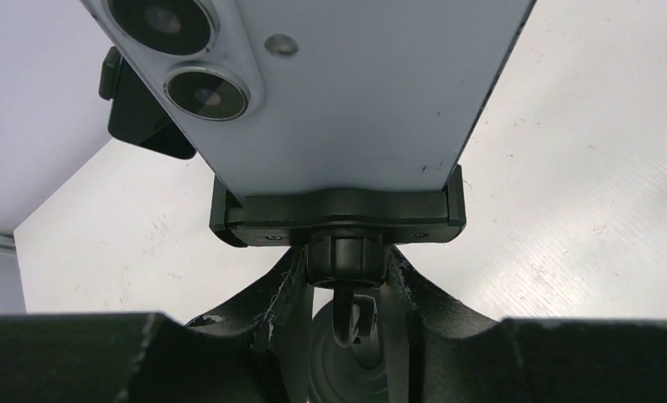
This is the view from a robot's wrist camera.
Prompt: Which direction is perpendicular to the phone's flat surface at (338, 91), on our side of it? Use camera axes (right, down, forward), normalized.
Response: [0.03, 0.90, -0.43]

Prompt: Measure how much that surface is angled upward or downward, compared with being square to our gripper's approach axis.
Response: 15 degrees downward.

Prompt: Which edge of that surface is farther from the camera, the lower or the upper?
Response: The lower edge.

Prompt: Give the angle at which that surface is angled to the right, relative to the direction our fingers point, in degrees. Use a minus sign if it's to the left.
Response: 3

